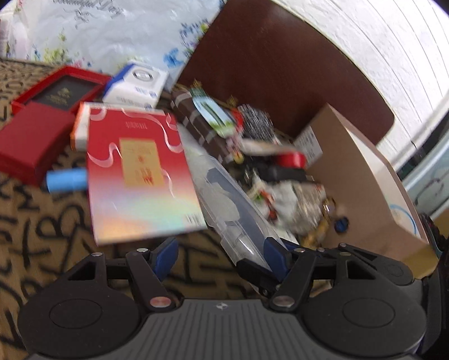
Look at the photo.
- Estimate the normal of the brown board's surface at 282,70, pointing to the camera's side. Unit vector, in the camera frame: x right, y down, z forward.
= x=0.03, y=0.69, z=-0.72
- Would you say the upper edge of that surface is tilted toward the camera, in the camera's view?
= Yep.
